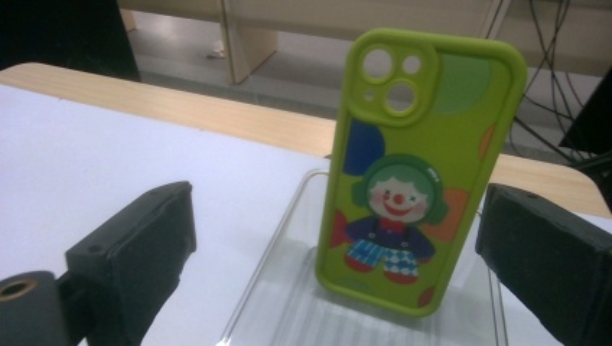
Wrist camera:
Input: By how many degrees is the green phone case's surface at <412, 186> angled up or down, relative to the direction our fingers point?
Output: 5 deg down.
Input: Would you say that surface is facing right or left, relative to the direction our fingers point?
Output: Left.
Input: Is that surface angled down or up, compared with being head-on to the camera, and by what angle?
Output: 24 deg down.
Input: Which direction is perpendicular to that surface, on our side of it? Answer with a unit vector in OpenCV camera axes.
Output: x=-0.29, y=0.37, z=-0.88
